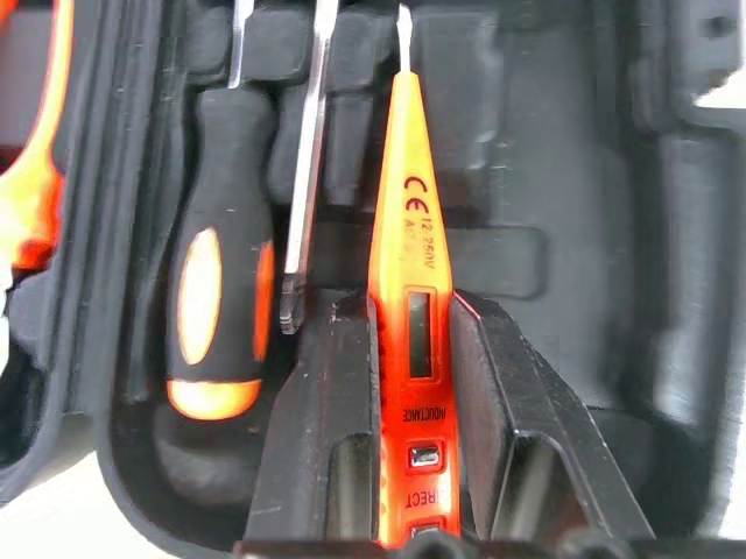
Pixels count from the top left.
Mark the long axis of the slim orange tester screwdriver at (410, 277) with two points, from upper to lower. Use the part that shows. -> (400, 6) and (419, 545)
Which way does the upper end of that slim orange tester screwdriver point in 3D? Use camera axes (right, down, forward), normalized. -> (-0.01, -0.97, 0.26)
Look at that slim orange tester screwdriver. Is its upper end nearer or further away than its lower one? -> further away
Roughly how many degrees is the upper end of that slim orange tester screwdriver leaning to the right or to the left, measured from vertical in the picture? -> to the left by 2°
